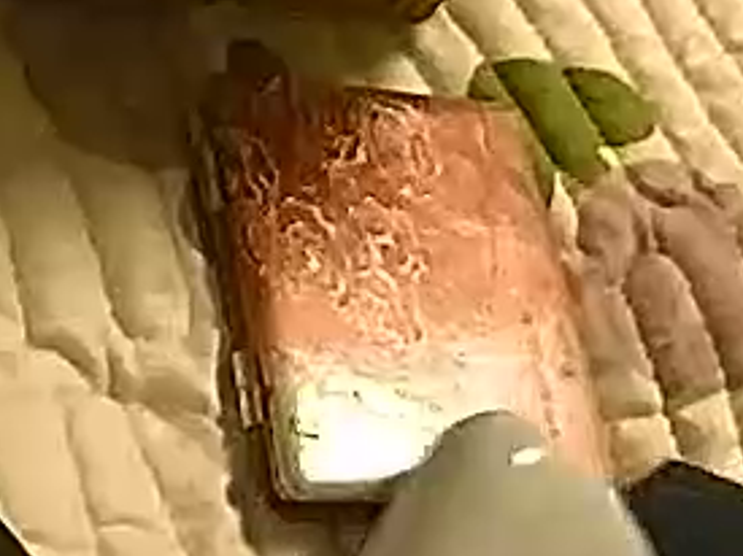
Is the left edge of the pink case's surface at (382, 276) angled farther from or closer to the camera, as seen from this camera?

closer

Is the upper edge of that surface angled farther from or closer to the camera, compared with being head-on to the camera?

farther

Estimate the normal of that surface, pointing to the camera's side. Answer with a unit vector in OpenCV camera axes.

(0.54, -0.50, -0.68)

